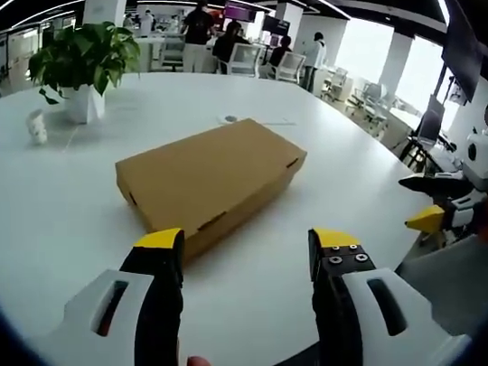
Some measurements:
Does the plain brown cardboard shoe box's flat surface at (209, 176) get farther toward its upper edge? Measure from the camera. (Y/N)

Y

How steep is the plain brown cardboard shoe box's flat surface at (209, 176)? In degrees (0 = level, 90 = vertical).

1 degree.

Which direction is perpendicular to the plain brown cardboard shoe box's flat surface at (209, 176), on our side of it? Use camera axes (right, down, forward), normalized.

[0.19, -0.69, -0.70]

